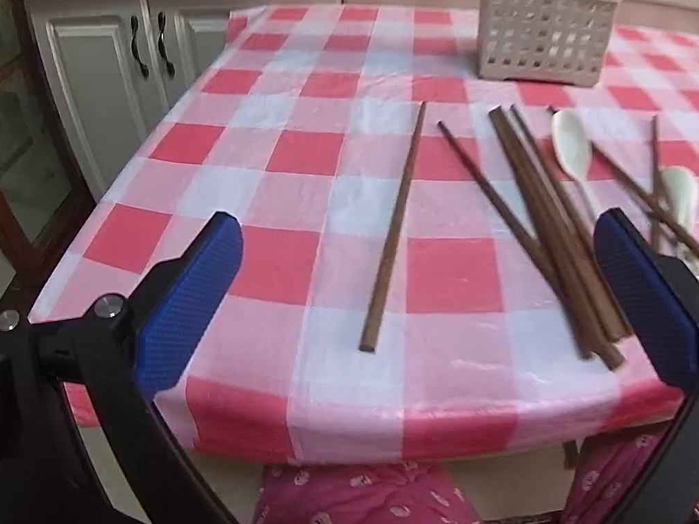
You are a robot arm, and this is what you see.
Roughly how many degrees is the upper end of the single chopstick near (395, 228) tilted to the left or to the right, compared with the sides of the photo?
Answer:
To the right by 13°.
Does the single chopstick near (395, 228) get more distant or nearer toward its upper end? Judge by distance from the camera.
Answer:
More distant.
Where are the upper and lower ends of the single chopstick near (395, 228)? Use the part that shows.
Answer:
(423, 103) and (366, 352)
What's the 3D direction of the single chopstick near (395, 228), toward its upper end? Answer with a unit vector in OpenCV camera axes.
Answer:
x=0.24, y=-0.77, z=0.59
